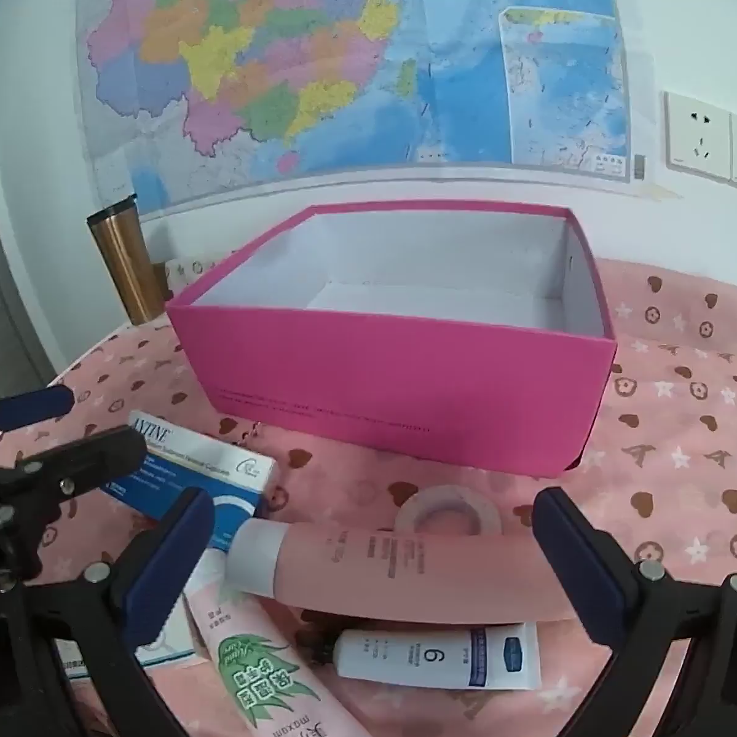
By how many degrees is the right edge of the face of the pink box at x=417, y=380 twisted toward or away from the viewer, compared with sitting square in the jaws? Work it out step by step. Normal (right, down, forward): [-0.37, 0.61, -0.70]
Line between the fingertips: [1.00, 0.00, -0.01]
Result: 21° toward the viewer.
